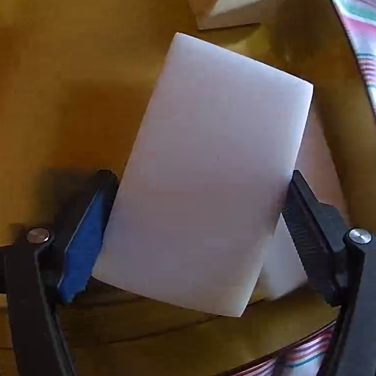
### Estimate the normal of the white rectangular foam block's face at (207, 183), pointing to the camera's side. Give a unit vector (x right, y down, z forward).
[0.08, 0.06, -0.99]

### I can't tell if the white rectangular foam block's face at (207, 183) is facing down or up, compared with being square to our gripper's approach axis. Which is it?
Up.

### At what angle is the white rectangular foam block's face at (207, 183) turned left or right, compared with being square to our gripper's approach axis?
6° right.

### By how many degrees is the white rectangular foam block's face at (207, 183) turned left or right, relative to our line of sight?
8° right.

